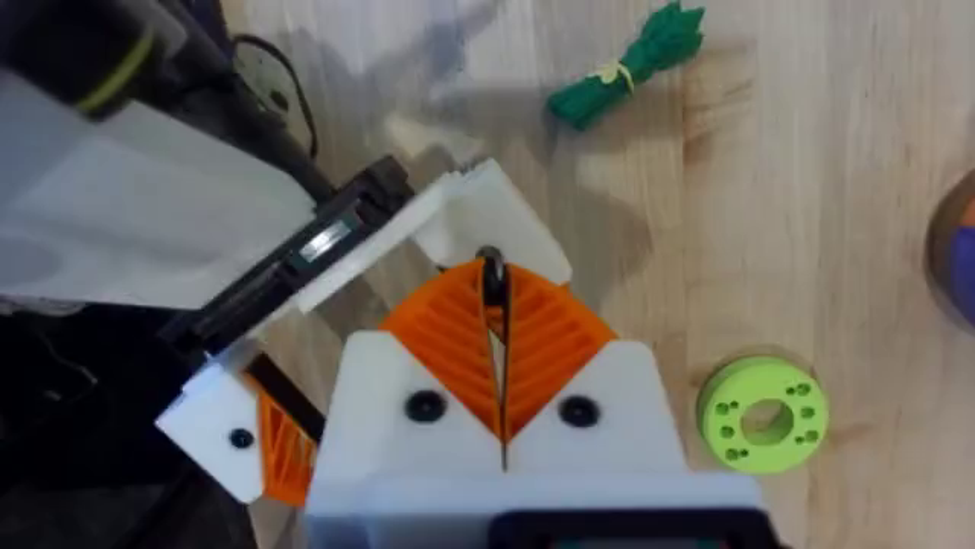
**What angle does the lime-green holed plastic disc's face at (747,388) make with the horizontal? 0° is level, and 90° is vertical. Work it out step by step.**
Normal (right, down, forward): [-0.04, 0.26, -0.96]
Up: [-0.04, 0.28, -0.96]
Result: 1 degree

